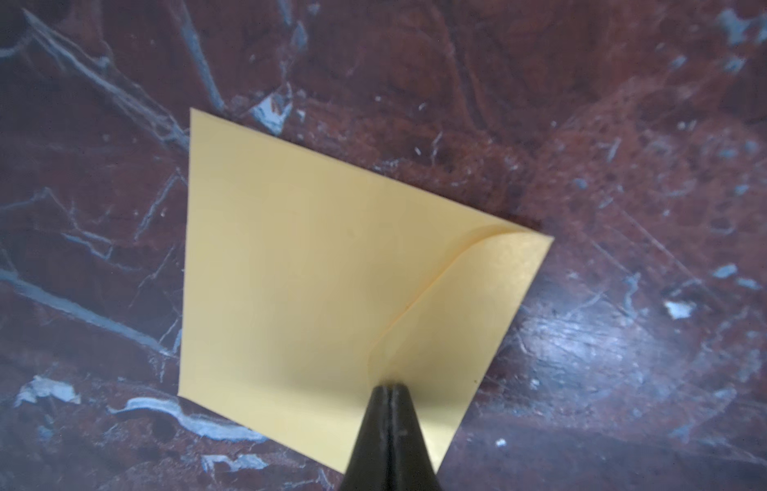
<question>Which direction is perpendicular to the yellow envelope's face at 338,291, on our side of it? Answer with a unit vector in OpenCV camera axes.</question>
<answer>(-0.24, 0.27, -0.93)</answer>
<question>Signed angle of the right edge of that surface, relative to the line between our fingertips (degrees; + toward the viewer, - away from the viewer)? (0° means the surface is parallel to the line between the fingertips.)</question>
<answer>12</answer>
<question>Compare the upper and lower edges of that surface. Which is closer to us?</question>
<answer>upper</answer>
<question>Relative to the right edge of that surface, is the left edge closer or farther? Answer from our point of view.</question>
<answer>farther</answer>
